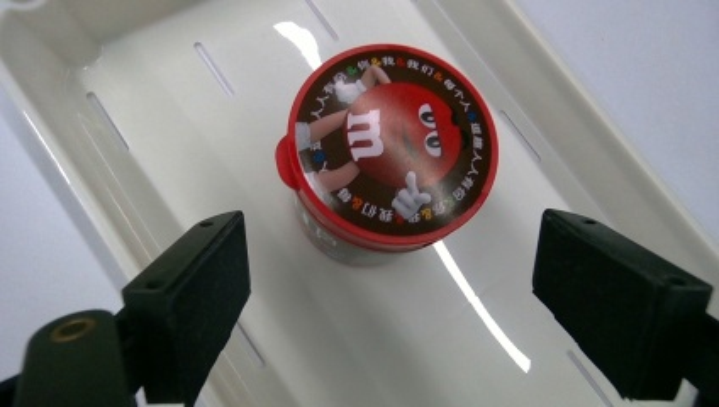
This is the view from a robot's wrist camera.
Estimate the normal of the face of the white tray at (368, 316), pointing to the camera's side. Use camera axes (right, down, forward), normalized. x=0.17, y=-0.21, z=-0.96
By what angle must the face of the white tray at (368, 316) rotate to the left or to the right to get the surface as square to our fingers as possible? Turn it 11° left
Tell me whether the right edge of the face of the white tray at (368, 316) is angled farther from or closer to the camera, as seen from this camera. Farther
